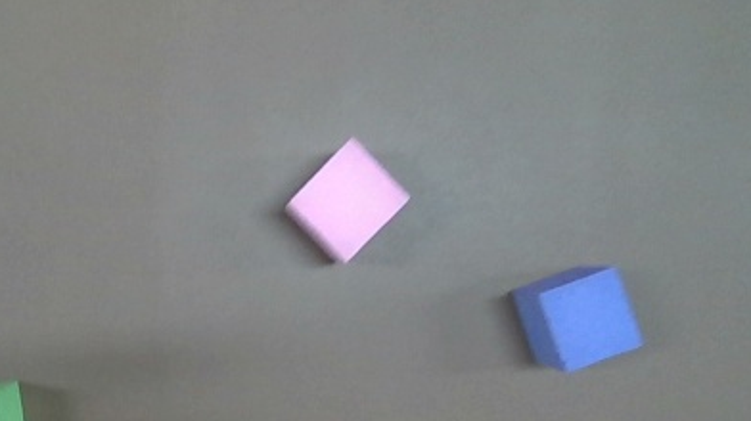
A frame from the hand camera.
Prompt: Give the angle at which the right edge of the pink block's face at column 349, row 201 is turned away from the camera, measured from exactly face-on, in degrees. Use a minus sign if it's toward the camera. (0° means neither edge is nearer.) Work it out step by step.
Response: Normal (right, down, forward): (0.15, -0.02, -0.99)
Result: 6

